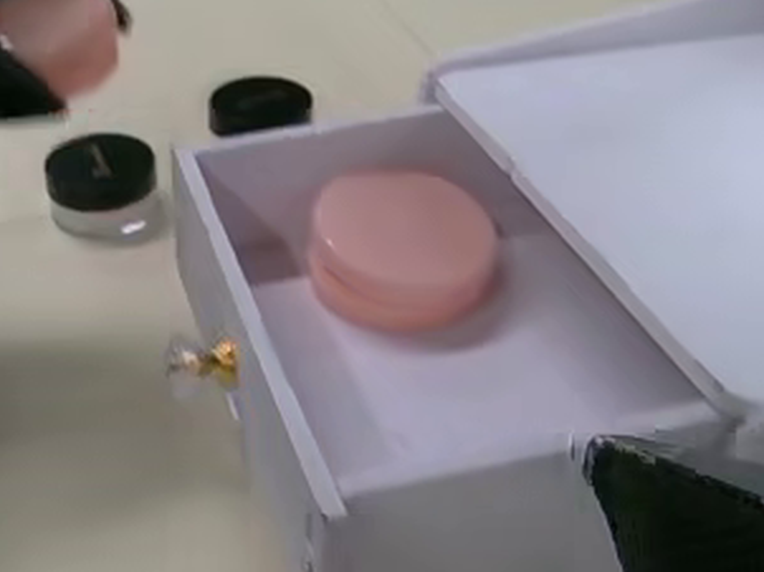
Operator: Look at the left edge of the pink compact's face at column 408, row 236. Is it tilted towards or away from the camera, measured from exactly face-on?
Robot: towards
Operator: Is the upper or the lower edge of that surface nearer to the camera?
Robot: lower
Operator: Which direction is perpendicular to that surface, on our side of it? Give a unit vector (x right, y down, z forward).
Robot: x=0.15, y=-0.69, z=-0.71
